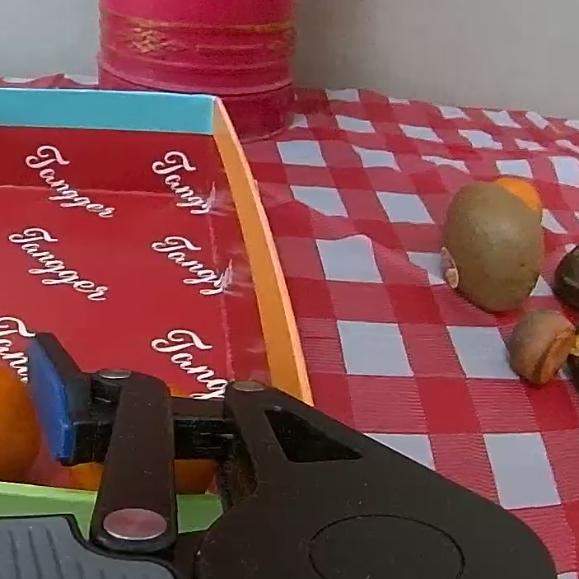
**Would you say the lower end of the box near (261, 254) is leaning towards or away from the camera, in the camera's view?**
towards

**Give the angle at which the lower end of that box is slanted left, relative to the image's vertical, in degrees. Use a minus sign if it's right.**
-14

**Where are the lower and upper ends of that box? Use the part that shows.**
(294, 409) and (215, 101)

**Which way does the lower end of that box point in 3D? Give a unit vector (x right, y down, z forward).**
x=0.19, y=0.60, z=-0.77

